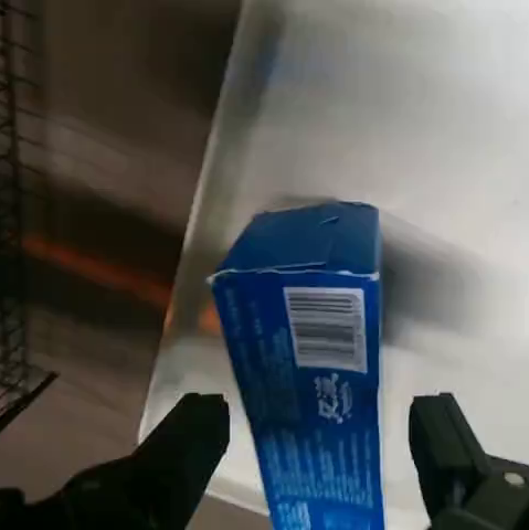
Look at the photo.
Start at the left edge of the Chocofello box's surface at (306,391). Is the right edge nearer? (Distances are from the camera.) yep
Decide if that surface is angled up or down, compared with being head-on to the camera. down
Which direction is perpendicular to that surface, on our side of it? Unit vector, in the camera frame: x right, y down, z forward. [-0.27, 0.47, -0.84]
